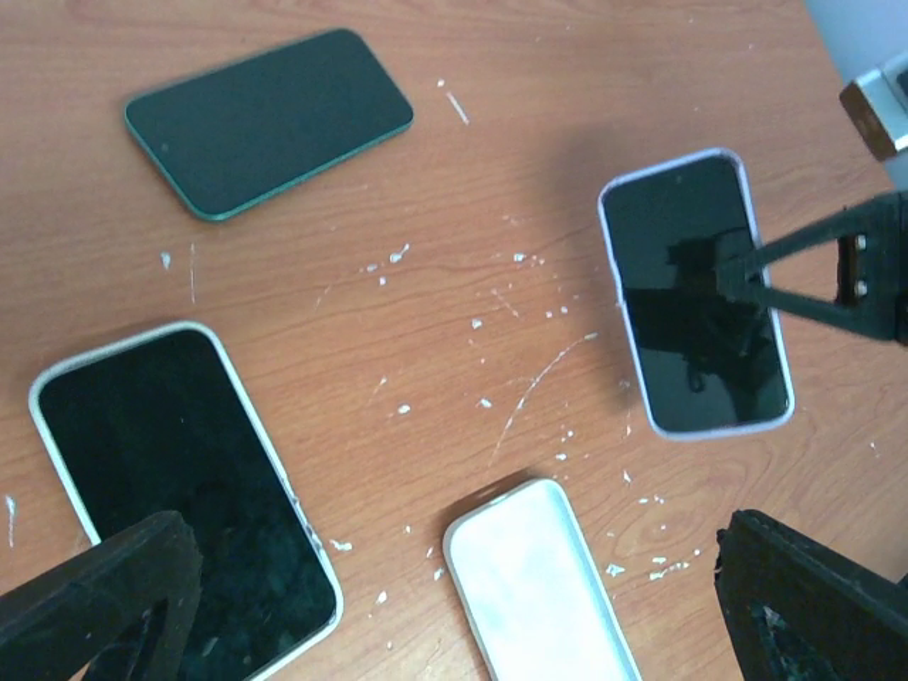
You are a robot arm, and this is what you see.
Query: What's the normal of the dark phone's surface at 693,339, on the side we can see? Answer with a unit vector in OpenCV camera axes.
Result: (-0.40, 0.07, -0.91)
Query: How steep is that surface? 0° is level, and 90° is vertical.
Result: 52°
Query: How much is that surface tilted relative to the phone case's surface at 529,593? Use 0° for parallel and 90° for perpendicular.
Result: 52°
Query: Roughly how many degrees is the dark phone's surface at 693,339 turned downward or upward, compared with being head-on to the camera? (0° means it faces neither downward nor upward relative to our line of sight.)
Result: 4° downward
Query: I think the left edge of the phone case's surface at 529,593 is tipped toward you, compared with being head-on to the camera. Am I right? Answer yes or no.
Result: yes
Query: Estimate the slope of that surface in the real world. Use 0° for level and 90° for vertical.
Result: 1°
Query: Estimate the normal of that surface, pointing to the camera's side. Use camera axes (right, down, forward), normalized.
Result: (0.41, -0.24, -0.88)
